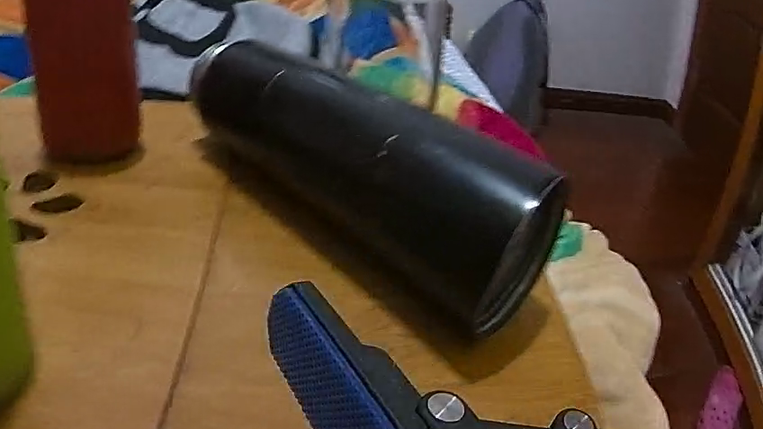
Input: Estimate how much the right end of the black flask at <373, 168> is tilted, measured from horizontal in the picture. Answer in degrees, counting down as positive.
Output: 32
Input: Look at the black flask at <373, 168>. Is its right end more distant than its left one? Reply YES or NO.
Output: NO
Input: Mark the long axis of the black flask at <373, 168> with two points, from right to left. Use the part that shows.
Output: <536, 281> and <196, 65>
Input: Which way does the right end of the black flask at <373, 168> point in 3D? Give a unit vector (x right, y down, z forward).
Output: (0.71, 0.48, -0.52)
